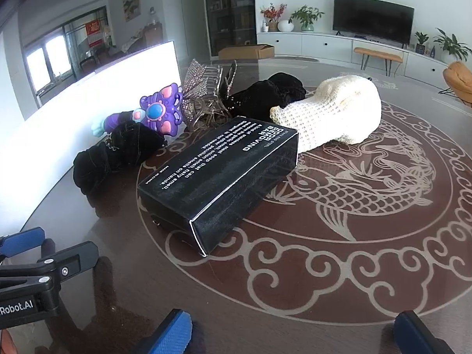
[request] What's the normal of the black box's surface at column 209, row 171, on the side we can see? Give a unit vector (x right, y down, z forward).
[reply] [-0.17, -0.77, -0.62]
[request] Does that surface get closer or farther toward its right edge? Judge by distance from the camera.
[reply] Closer
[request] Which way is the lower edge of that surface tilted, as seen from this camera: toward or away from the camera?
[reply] Toward the camera
